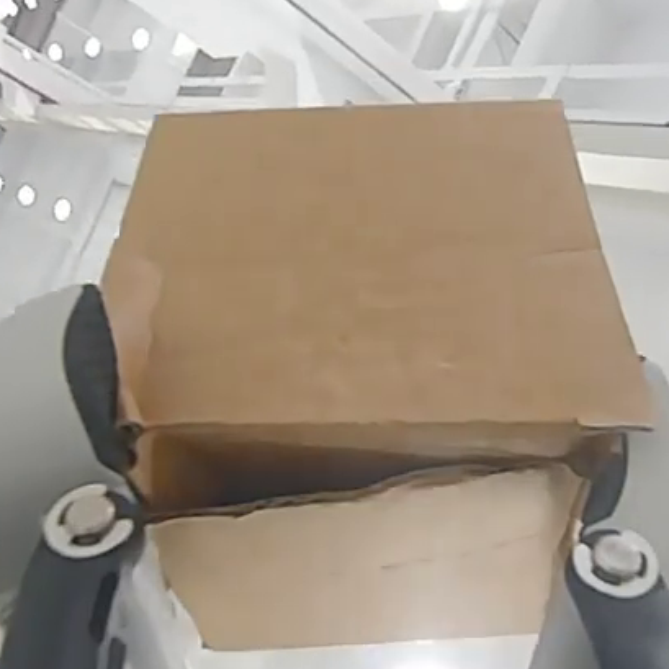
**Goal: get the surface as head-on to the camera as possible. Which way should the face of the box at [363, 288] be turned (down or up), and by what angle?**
Turn it 42° down.

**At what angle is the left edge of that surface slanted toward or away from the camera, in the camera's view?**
2° away.

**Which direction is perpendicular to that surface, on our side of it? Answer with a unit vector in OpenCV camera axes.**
[-0.06, -0.62, -0.78]

